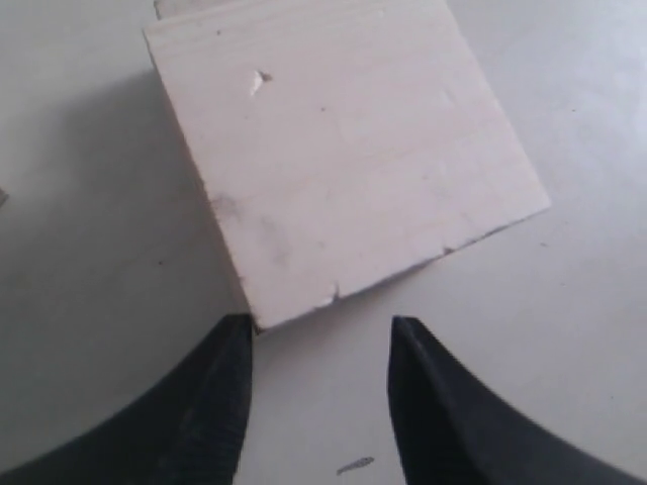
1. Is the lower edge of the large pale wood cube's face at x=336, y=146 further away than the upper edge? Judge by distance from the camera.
No
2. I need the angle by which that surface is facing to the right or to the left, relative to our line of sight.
To the right by 12°
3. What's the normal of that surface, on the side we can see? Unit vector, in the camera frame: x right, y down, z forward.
[0.17, -0.20, -0.96]
